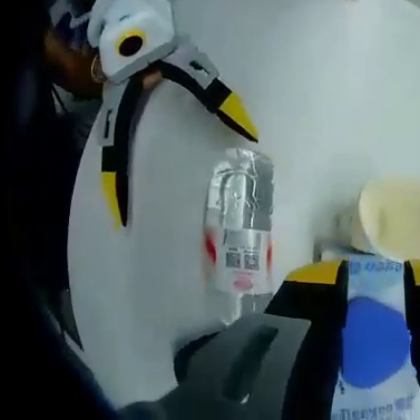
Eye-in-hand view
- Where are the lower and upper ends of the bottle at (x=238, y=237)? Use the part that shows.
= (x=245, y=325) and (x=244, y=149)
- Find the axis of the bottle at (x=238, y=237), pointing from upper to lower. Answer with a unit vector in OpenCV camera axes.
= [-0.10, 0.99, -0.14]
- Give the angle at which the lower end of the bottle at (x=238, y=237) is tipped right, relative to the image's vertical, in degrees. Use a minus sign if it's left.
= 0
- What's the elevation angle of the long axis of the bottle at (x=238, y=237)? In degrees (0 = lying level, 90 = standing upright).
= 1°
